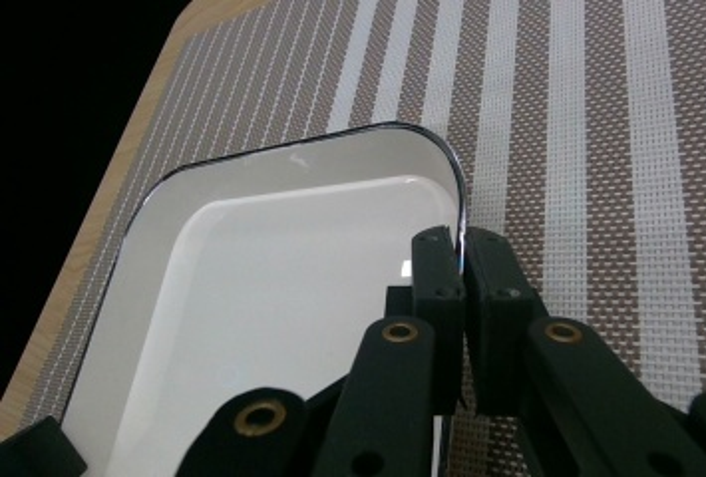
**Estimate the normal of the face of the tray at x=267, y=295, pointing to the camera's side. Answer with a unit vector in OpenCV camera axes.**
(-0.57, -0.33, -0.76)

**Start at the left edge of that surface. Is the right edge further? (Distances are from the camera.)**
no

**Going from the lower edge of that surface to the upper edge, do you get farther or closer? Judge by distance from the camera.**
farther

